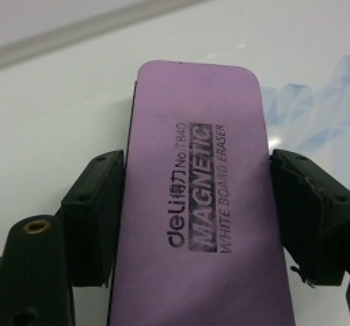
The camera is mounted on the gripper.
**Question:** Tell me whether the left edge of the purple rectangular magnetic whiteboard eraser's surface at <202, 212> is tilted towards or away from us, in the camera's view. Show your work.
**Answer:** Normal (right, down, forward): x=0.08, y=-0.46, z=-0.88
Result: towards

